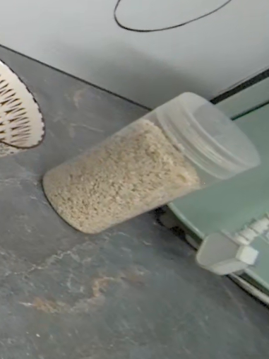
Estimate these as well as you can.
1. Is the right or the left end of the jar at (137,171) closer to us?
the right end
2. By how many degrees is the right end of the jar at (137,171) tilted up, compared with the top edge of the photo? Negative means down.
26
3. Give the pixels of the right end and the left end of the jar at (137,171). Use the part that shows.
(234,123) and (56,211)
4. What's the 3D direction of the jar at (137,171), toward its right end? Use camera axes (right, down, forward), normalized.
(0.79, -0.52, -0.32)
